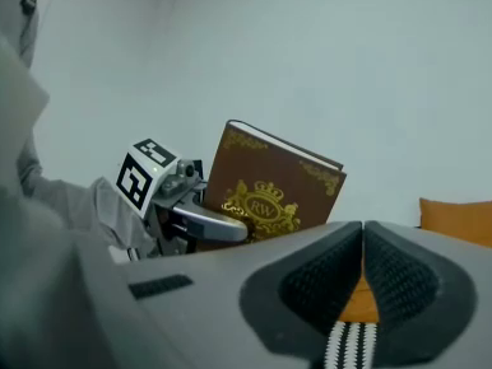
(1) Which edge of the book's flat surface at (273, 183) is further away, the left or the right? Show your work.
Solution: Normal (right, down, forward): (-0.41, 0.34, -0.85)
Result: the left edge
